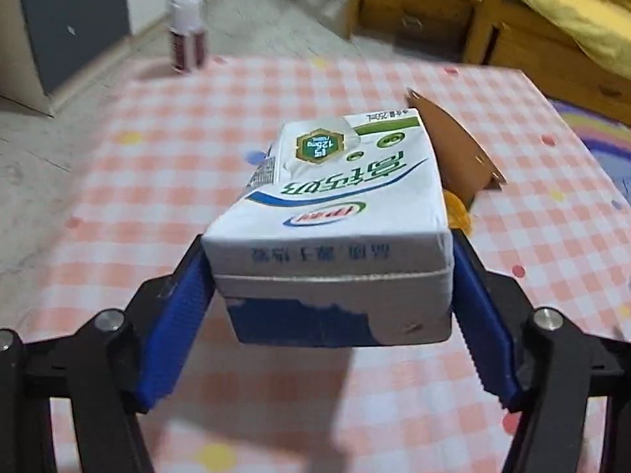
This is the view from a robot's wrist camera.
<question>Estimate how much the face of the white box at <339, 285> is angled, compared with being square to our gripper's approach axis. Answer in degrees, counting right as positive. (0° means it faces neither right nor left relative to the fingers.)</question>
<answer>-10</answer>
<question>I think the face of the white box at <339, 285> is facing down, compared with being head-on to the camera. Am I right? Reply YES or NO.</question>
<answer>YES</answer>
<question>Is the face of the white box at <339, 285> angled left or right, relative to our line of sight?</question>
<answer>Left.</answer>
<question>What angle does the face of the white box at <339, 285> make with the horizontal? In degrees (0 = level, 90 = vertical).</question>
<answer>68°.</answer>
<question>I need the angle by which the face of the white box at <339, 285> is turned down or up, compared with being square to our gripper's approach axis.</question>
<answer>Down by 1°.</answer>
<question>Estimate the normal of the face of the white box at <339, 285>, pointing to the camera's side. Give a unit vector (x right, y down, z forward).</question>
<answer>[-0.18, 0.49, -0.85]</answer>
